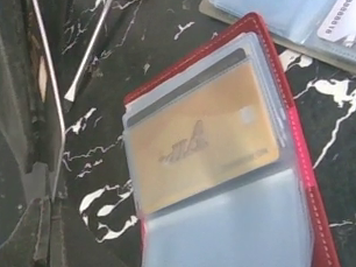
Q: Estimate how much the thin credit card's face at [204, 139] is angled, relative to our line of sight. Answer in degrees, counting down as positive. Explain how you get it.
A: Normal (right, down, forward): (-0.63, -0.22, -0.75)
Result: -15
